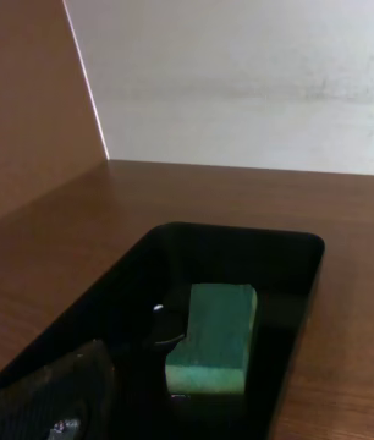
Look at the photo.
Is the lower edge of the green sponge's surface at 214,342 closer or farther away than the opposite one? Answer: closer
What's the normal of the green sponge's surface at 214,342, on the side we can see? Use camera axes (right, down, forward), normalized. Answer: (-0.08, -0.88, -0.48)
